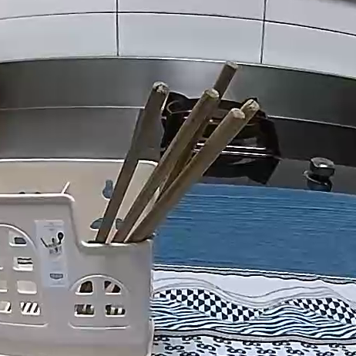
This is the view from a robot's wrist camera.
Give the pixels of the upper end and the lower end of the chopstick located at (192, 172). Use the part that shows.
(255, 102) and (130, 243)

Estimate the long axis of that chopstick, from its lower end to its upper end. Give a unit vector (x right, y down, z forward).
[0.49, -0.57, -0.65]

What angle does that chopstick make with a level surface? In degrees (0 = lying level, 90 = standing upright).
55°

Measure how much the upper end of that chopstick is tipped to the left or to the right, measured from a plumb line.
30° to the right

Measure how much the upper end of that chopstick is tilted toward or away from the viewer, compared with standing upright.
23° toward the viewer

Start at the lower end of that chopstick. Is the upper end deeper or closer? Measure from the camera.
closer

